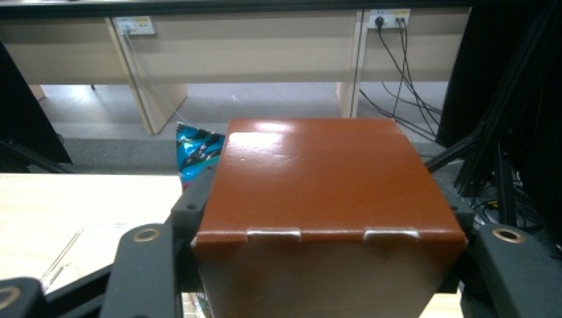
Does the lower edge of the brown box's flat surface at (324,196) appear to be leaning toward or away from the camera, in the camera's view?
Toward the camera.

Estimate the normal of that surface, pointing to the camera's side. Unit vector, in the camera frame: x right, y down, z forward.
(0.02, -0.78, -0.62)

